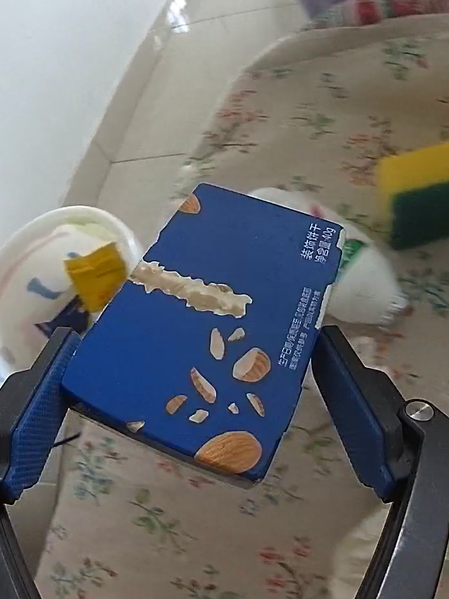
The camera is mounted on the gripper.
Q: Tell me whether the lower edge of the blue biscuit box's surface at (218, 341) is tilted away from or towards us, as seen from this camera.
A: towards us
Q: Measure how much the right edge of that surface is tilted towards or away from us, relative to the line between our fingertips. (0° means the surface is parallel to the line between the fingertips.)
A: 0 degrees
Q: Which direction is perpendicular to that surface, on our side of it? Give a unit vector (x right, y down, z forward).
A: x=0.05, y=-0.55, z=-0.83
